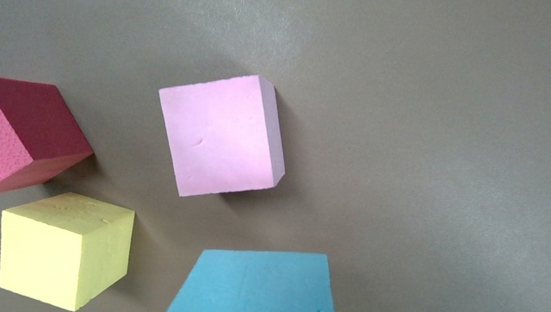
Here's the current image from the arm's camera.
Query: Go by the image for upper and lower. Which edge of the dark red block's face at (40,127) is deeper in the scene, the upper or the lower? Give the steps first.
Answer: Normal (right, down, forward): [0.89, -0.42, -0.19]
Result: The upper edge.
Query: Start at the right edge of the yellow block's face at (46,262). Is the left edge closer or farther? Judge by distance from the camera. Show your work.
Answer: Normal (right, down, forward): [-0.12, 0.06, -0.99]
Result: Farther.
